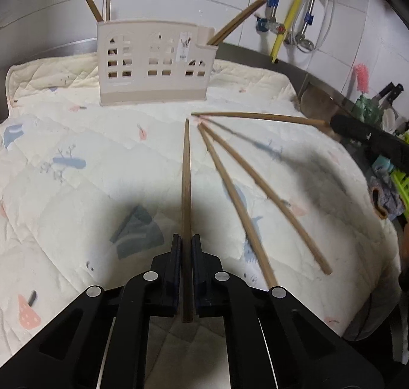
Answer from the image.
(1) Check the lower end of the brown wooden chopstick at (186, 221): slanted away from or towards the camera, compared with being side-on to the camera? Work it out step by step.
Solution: Ends: lower (187, 322); upper (186, 118)
Axis, upper to lower (right, down, forward): [0.06, 0.77, -0.64]
Result: towards the camera
